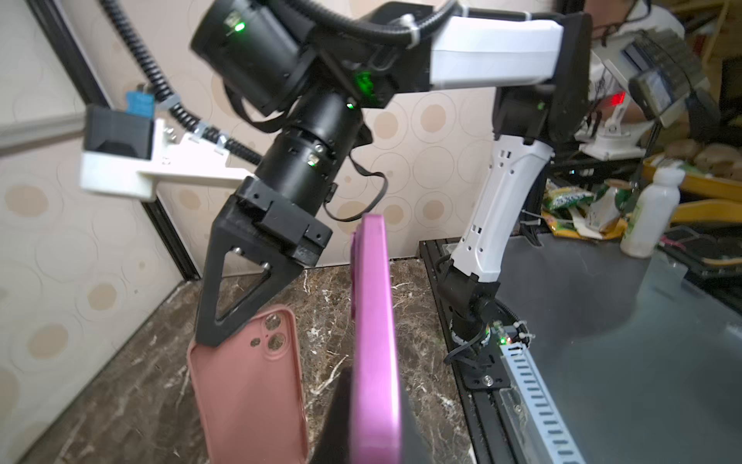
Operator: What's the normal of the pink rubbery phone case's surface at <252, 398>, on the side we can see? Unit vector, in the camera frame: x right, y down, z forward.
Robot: (0.60, -0.12, -0.79)
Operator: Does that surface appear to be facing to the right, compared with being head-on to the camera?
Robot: yep
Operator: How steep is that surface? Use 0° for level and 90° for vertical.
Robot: 65 deg
